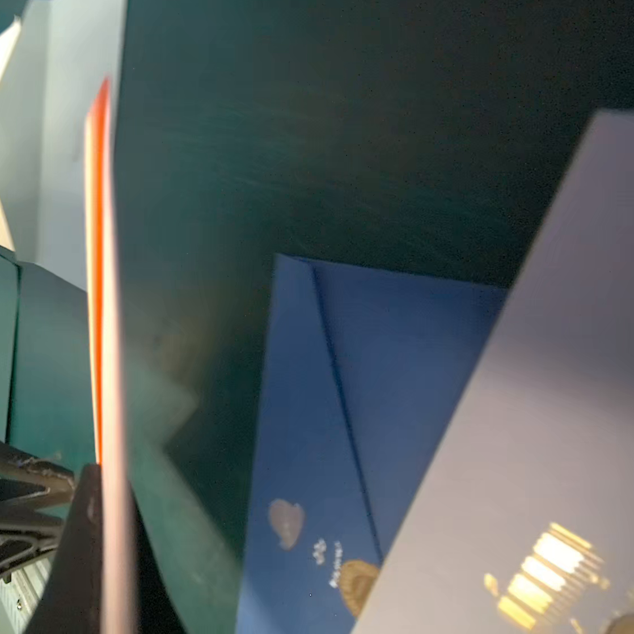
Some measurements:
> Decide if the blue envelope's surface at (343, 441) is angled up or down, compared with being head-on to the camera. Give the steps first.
Normal (right, down, forward): x=-0.43, y=0.11, z=-0.90
Result: down
